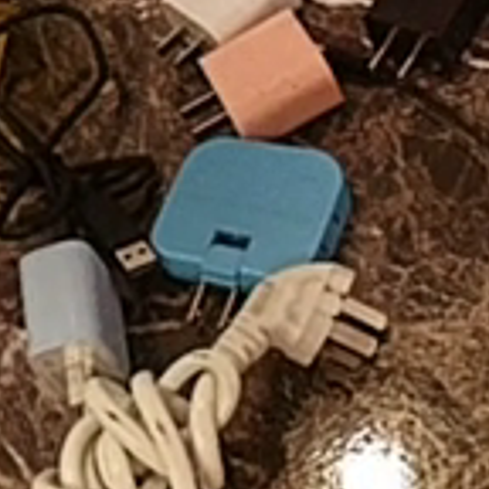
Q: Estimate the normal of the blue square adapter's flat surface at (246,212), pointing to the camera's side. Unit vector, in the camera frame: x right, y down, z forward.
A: x=-0.30, y=-0.49, z=-0.82
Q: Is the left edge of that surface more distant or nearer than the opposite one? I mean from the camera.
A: More distant.
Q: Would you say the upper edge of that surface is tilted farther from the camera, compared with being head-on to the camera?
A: Yes.
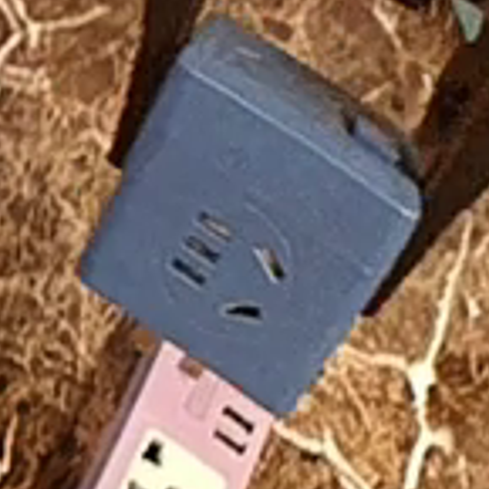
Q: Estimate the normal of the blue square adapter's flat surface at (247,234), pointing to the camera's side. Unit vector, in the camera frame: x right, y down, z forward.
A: x=-0.13, y=0.31, z=-0.94
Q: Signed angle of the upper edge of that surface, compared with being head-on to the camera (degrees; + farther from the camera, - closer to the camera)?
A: -18
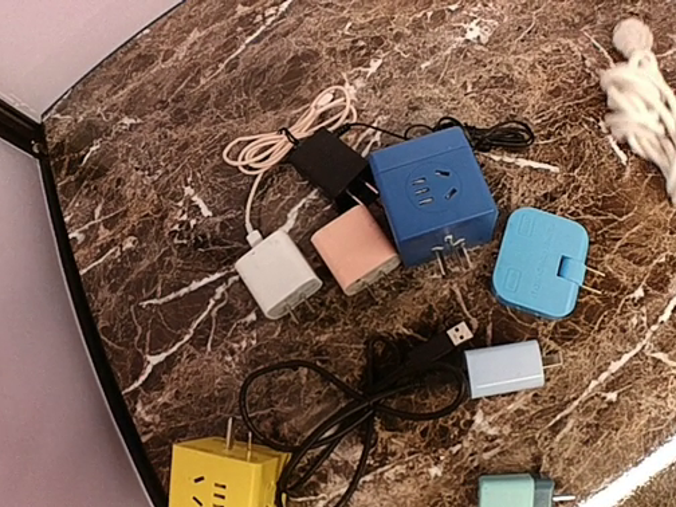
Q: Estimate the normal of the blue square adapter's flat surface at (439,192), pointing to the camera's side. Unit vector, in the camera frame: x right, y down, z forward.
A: x=-0.25, y=-0.26, z=-0.93
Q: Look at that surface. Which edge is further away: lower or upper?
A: Upper.
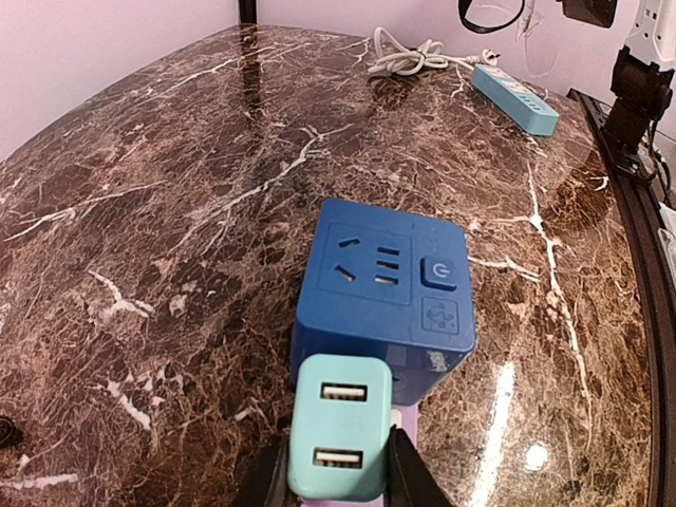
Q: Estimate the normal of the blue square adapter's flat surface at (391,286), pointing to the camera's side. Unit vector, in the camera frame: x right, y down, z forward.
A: x=0.10, y=-0.61, z=-0.79
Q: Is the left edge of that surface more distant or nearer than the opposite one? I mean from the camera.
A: Nearer.
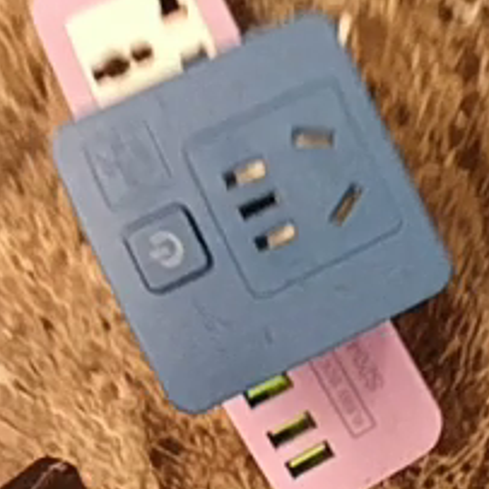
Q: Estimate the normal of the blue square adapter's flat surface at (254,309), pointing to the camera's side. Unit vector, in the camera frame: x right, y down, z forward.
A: x=0.04, y=0.02, z=-1.00
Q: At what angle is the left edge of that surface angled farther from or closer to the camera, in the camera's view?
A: 3 degrees closer.
